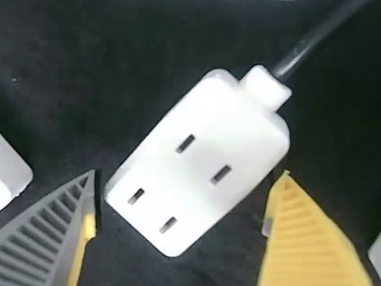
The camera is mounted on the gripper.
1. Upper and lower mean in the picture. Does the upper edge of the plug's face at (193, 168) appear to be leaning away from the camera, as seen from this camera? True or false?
False.
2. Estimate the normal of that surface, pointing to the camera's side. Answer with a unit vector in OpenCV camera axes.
[-0.09, 0.31, -0.95]
